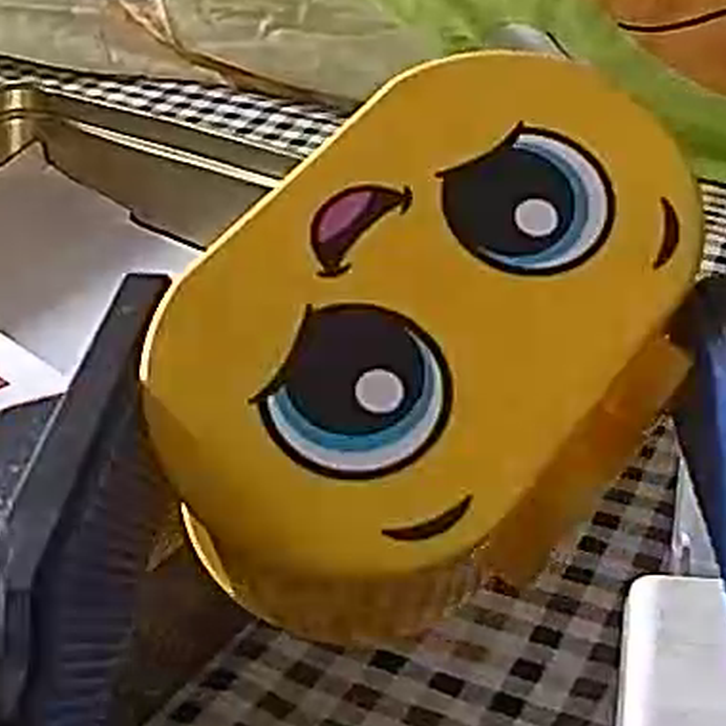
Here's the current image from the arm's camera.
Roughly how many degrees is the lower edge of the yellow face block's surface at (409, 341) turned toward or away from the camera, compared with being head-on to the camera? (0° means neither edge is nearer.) 24 degrees toward
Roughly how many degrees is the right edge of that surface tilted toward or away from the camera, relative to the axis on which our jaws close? 3 degrees away
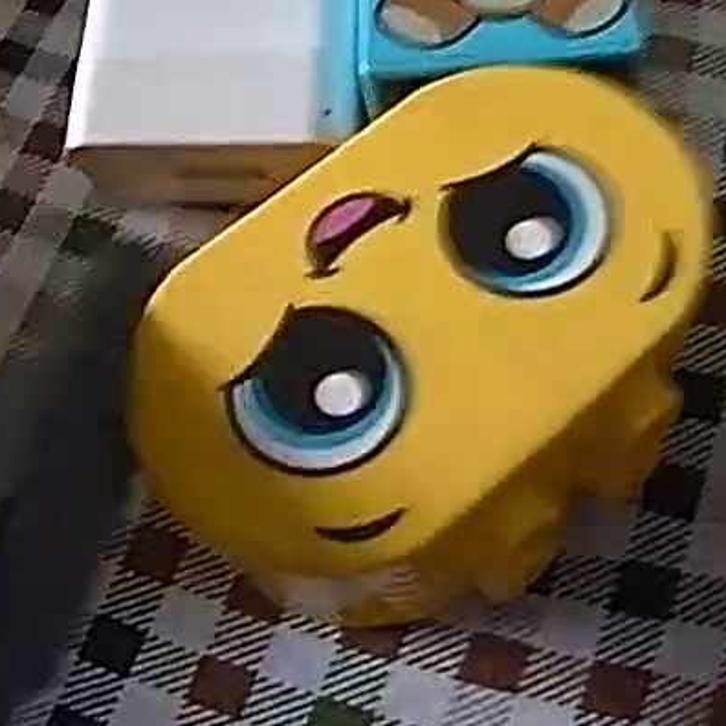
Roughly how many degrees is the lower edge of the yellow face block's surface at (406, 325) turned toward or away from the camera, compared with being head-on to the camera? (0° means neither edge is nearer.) 18 degrees toward
